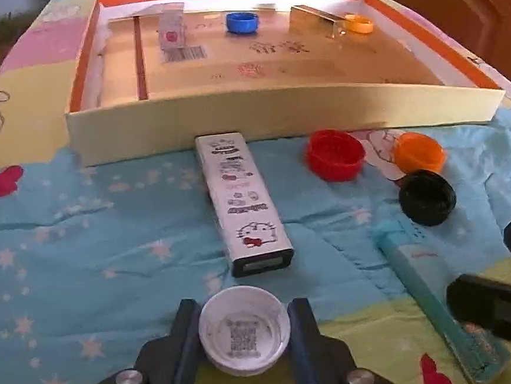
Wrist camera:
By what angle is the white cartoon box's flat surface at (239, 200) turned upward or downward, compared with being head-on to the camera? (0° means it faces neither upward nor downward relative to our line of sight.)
43 degrees up
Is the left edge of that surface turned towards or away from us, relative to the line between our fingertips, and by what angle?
4 degrees towards
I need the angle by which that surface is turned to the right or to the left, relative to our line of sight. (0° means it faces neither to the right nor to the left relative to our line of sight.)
5 degrees right
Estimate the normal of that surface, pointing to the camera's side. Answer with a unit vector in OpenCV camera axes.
x=0.10, y=-0.70, z=-0.71
